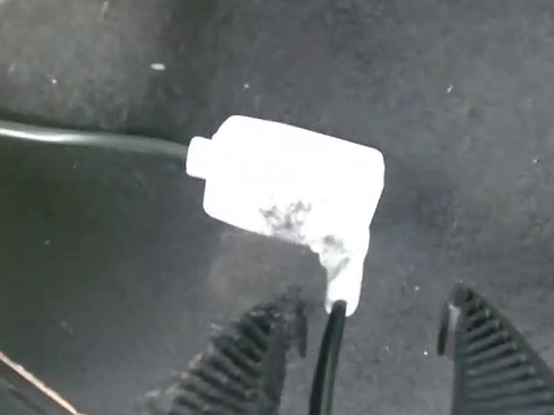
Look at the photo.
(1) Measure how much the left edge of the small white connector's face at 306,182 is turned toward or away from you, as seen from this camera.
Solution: Away from me by 7°.
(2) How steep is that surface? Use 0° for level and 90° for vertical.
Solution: 19°.
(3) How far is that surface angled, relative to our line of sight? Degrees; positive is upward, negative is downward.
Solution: -5
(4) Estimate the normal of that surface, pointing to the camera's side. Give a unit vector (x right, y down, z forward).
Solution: x=-0.18, y=0.14, z=-0.97
